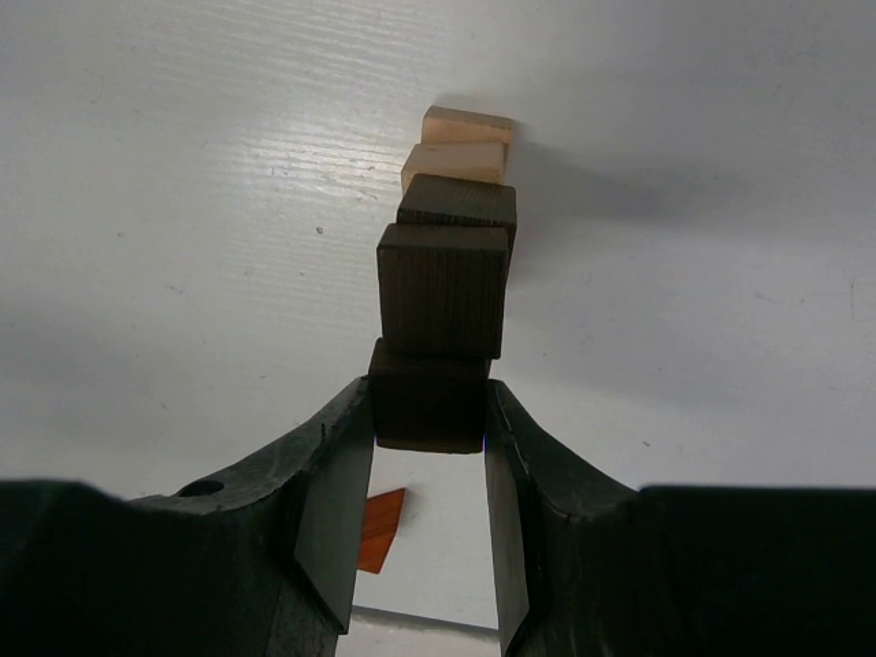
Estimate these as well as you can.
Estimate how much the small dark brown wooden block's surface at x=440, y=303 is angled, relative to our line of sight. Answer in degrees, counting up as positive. -31
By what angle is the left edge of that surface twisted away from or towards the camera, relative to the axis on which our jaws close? away by 5 deg
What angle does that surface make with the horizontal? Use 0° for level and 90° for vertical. 0 deg
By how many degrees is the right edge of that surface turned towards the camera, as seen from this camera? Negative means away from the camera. 7
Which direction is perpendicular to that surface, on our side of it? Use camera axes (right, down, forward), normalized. x=-0.11, y=0.55, z=-0.83
